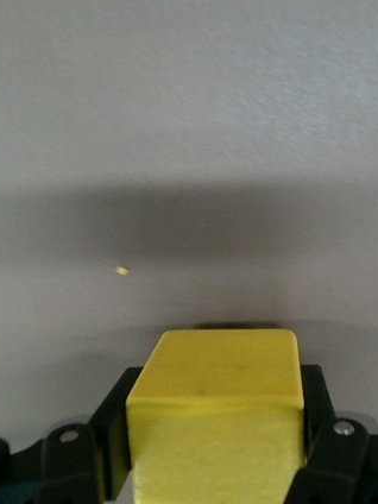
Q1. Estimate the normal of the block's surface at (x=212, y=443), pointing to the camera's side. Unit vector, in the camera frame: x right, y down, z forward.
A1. (-0.17, 0.25, -0.95)

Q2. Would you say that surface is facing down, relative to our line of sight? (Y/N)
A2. Y

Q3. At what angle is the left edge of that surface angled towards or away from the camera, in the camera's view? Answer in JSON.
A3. {"direction": "away", "degrees": 8}

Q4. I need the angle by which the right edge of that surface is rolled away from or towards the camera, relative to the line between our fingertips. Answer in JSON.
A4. {"direction": "towards", "degrees": 3}

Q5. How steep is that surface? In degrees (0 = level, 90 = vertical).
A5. 3 deg

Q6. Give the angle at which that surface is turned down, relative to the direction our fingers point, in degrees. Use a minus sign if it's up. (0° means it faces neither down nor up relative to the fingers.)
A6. 4

